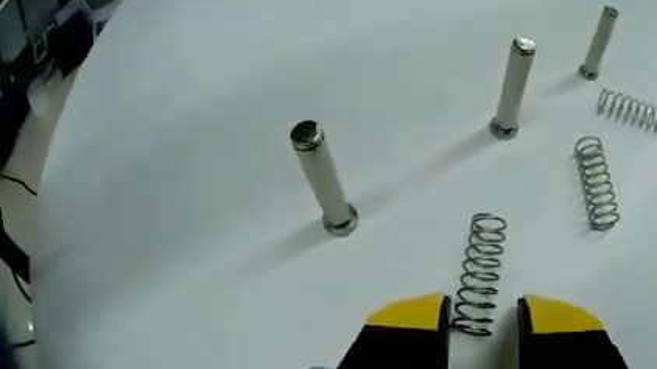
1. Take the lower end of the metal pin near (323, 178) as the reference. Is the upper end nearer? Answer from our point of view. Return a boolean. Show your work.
Ends: upper (302, 121); lower (347, 234)
Axis, lower to upper (right, down, forward): (-0.23, -0.58, -0.78)
Result: true
